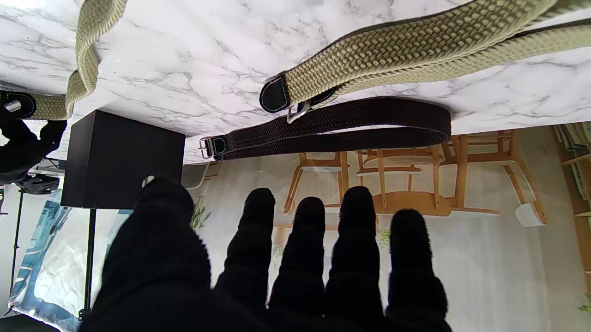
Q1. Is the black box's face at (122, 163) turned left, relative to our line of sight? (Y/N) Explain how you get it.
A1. Normal (right, down, forward): x=0.80, y=0.00, z=-0.60
Result: N

